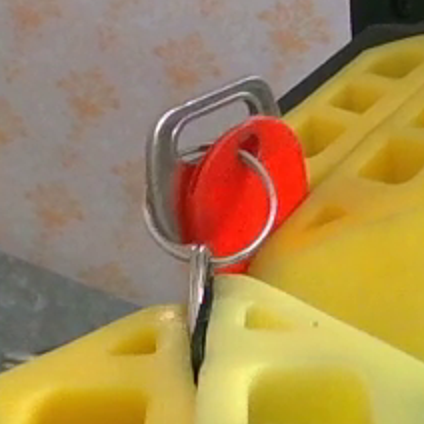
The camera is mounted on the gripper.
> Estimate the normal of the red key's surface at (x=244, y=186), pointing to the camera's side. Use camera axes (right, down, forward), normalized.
x=0.66, y=0.23, z=-0.72
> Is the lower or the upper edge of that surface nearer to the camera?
upper
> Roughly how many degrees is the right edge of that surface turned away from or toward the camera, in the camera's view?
45 degrees away
